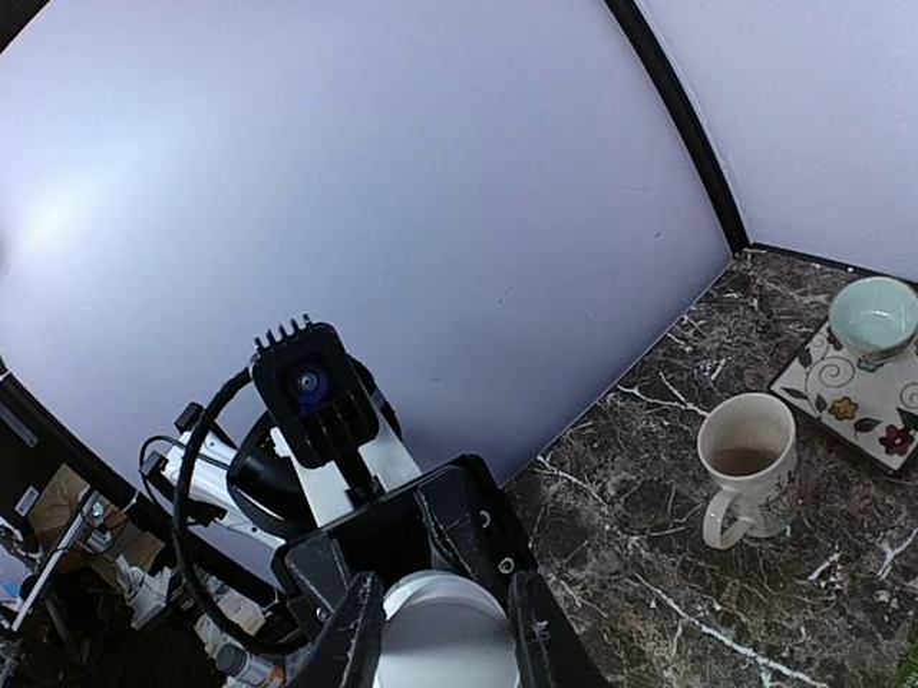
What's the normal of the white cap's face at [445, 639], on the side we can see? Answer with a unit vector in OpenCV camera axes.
x=0.10, y=-0.41, z=-0.91
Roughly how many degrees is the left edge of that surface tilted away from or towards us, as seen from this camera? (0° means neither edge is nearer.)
4 deg towards us.
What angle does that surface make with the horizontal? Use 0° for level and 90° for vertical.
51 deg.
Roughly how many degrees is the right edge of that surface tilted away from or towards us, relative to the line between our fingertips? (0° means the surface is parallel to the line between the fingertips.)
5 deg away from us.
